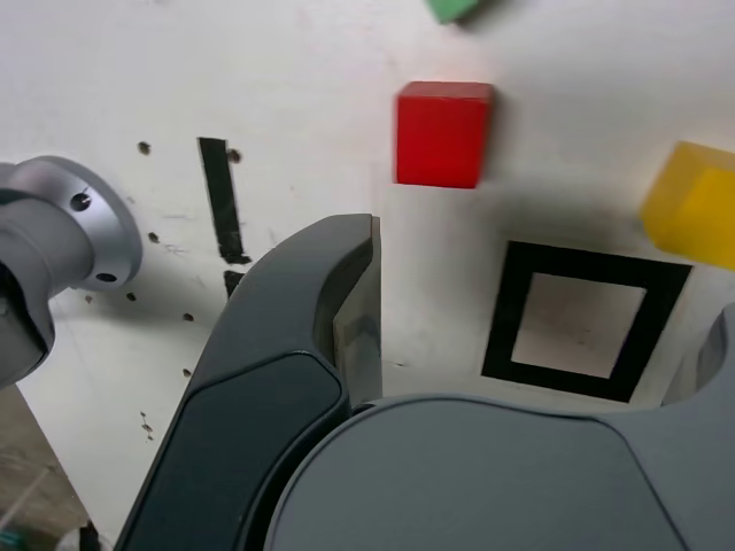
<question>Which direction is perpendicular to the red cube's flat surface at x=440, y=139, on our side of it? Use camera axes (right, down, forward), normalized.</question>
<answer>[-0.24, 0.52, -0.82]</answer>
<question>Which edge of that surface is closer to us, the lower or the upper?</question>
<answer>upper</answer>
